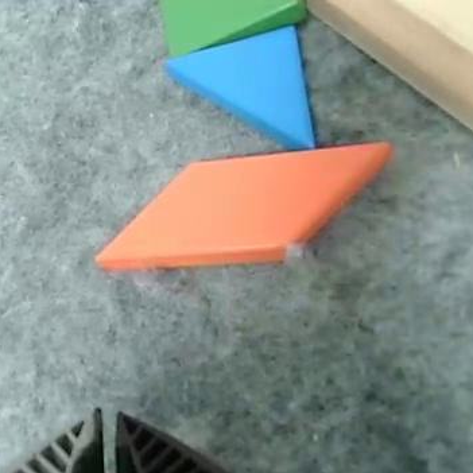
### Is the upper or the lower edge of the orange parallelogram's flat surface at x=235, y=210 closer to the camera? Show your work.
Normal (right, down, forward): [-0.24, -0.47, -0.85]
Result: Lower.

